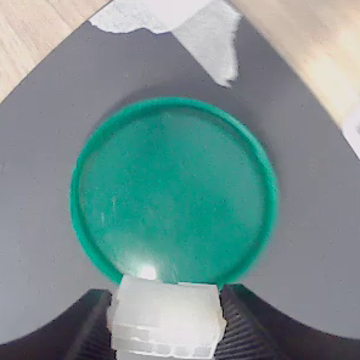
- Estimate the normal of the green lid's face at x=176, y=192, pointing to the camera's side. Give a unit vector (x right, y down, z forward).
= [0.02, 0.08, -1.00]
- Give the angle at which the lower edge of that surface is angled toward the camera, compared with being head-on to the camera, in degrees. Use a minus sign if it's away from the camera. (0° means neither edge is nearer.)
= -7
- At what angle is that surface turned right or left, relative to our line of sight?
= Right by 1°.
